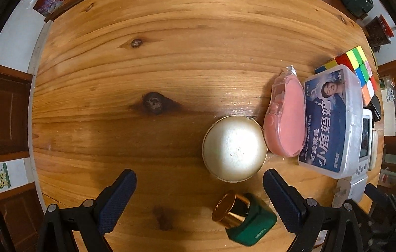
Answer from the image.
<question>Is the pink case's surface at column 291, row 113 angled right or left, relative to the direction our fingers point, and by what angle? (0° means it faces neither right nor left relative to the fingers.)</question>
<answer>4 degrees right</answer>
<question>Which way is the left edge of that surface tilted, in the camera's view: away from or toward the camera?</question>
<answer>toward</answer>
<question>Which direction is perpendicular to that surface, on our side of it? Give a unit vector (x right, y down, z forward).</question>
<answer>[0.08, -0.02, -1.00]</answer>
